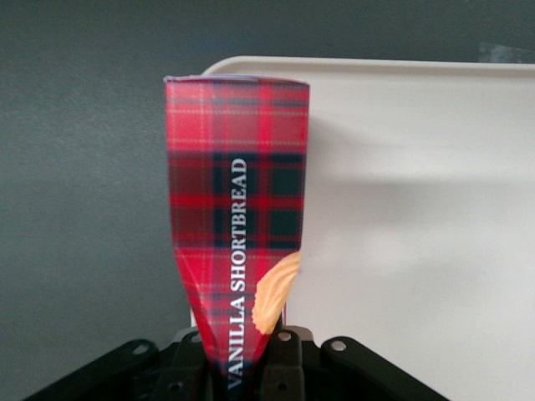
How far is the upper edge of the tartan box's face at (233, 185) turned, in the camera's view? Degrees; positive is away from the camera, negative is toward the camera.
-6
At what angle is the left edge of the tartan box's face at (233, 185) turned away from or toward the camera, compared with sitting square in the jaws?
toward the camera by 1 deg
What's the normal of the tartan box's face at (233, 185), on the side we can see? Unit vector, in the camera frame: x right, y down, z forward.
[0.01, 0.15, -0.99]
